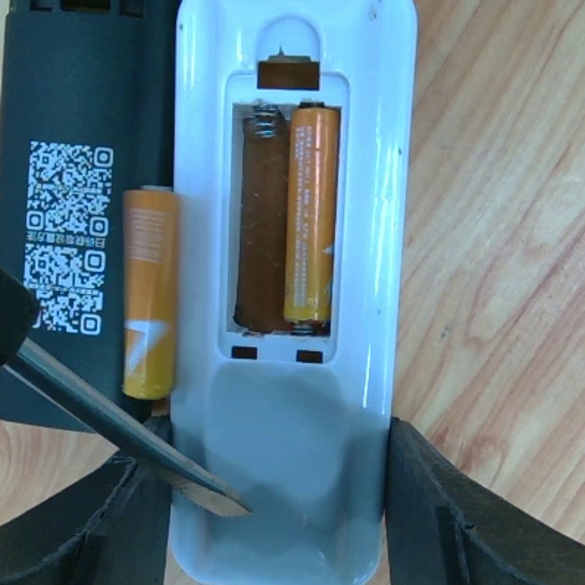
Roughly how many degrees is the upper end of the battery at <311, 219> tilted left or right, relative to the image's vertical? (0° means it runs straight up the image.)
2 degrees right
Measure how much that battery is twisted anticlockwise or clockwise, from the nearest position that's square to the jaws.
1 degree clockwise
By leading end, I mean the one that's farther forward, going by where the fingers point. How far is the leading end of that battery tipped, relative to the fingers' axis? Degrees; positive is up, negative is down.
47
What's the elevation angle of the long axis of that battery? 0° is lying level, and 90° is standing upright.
1 degree
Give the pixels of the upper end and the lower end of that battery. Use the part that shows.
<314, 105> and <308, 326>
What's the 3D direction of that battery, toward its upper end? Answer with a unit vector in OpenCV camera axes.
(0.02, -1.00, -0.04)
